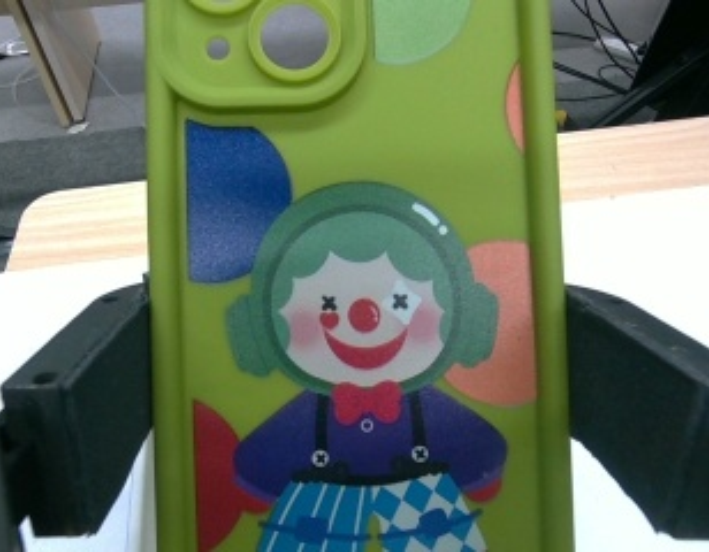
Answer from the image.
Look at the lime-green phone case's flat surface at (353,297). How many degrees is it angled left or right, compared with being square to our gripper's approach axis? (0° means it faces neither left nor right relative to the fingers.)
1 degree right
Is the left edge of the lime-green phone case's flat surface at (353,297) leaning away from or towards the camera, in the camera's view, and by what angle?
5 degrees towards
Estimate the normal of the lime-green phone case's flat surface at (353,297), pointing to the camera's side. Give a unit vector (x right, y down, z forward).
(0.09, -0.03, -1.00)
